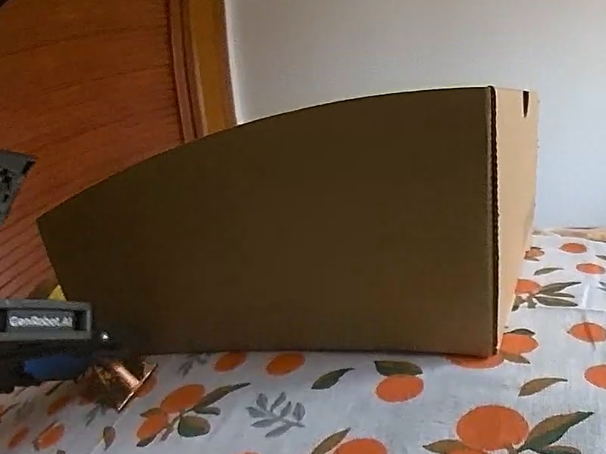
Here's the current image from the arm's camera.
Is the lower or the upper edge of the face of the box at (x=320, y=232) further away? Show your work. Normal (right, down, forward): (-0.45, 0.34, -0.83)
Result: Lower.
